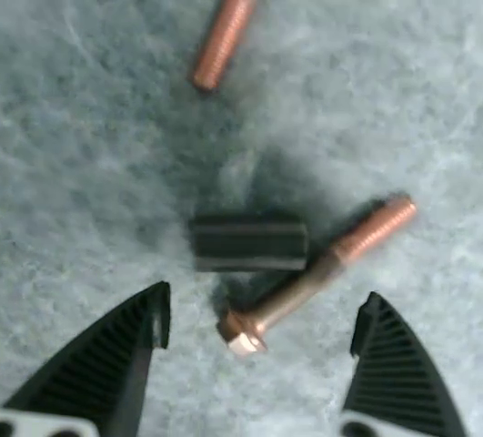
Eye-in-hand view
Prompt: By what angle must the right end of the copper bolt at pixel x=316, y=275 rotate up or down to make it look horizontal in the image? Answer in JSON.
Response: {"turn": "down", "degrees": 39}

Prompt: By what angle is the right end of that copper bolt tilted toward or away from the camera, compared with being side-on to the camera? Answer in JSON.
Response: {"direction": "away", "degrees": 5}

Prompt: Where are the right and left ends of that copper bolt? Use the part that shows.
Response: x=411, y=199 and x=229, y=347

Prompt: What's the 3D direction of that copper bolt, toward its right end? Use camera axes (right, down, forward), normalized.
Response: (0.77, -0.64, 0.04)

